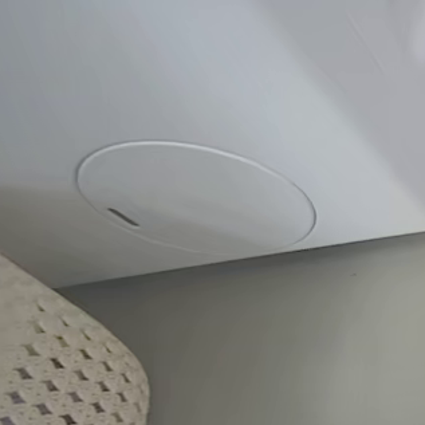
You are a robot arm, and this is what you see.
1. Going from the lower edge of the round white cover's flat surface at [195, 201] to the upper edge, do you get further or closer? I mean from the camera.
closer
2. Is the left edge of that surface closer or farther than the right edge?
farther
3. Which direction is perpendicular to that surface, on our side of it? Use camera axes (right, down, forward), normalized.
[-0.20, 0.85, -0.49]
